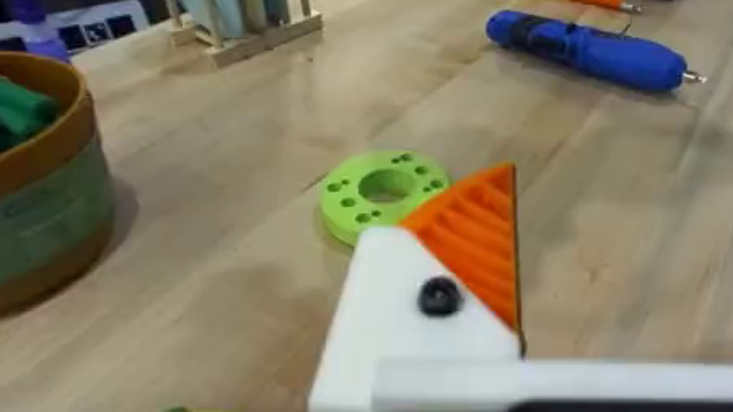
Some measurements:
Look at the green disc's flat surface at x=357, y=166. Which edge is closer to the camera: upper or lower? lower
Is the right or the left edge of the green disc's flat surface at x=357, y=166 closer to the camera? right
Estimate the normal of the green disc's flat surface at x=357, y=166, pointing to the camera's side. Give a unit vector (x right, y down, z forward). x=-0.11, y=-0.75, z=-0.65
